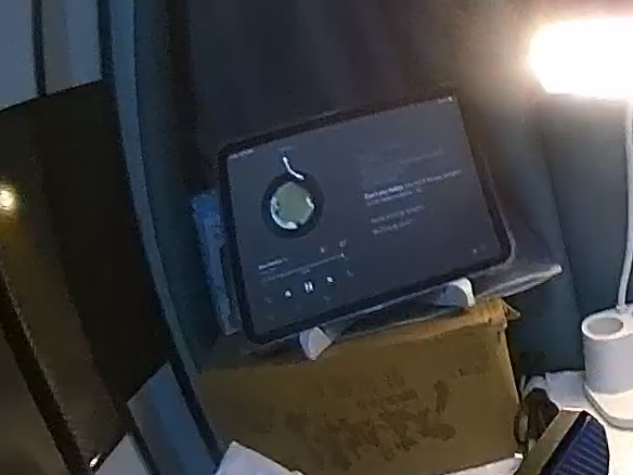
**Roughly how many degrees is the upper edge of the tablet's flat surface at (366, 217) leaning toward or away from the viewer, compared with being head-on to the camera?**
21 deg away from the viewer

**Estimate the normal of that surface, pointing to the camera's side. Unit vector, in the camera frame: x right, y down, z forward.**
x=-0.15, y=-0.34, z=-0.93

